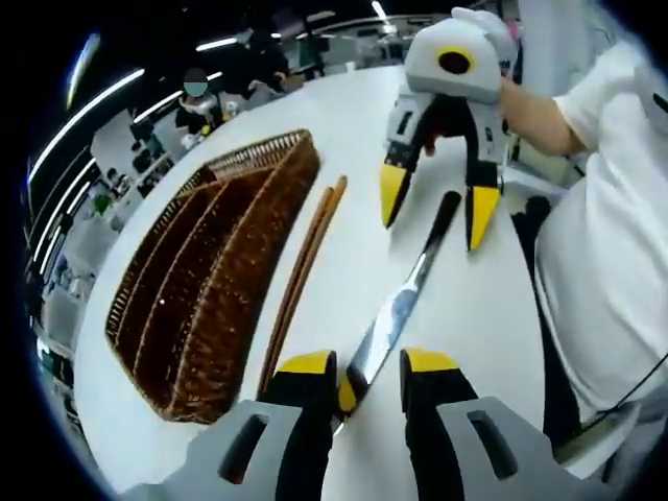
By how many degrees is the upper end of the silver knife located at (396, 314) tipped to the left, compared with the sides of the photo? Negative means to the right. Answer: -29
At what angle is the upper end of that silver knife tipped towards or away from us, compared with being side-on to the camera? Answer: 25 deg away
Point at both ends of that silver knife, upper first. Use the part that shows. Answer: (455, 192) and (323, 426)
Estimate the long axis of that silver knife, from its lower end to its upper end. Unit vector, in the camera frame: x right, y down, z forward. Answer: [0.56, -0.73, 0.38]
